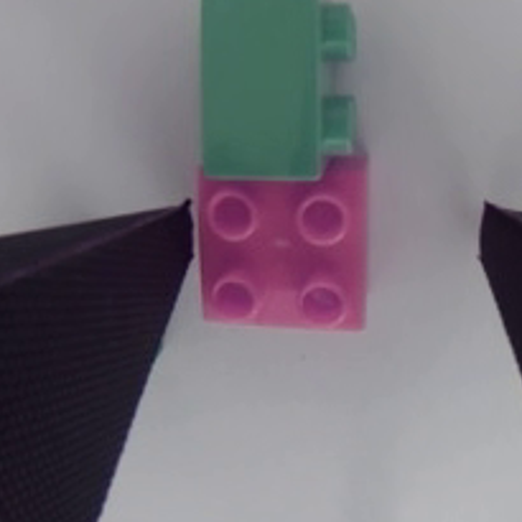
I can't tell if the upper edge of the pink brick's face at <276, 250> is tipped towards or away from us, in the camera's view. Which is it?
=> Towards.
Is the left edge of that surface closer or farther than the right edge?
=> Farther.
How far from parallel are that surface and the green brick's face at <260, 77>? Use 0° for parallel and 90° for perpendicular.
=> 3°.
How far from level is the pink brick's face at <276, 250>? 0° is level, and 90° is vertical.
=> 4°.
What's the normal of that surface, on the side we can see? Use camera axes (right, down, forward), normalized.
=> x=-0.16, y=0.37, z=-0.91
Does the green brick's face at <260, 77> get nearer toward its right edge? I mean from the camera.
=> Yes.
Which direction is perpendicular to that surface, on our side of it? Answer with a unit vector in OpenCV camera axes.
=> x=-0.18, y=0.32, z=-0.93
